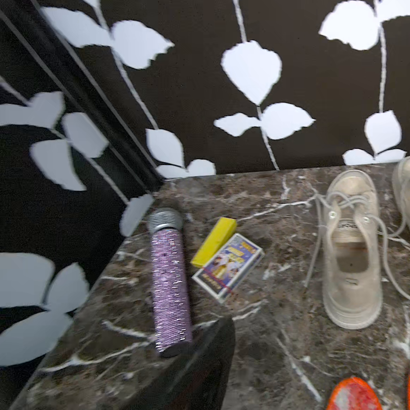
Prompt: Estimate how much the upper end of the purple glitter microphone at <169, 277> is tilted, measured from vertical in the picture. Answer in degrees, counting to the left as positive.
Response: 5

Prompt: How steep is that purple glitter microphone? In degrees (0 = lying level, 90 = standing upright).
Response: 3°

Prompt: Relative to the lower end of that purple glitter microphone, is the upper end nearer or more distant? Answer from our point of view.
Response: More distant

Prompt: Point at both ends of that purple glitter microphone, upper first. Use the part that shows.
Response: <163, 207> and <175, 355>

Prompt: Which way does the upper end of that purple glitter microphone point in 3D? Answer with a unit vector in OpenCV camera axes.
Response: x=-0.15, y=-0.65, z=0.74

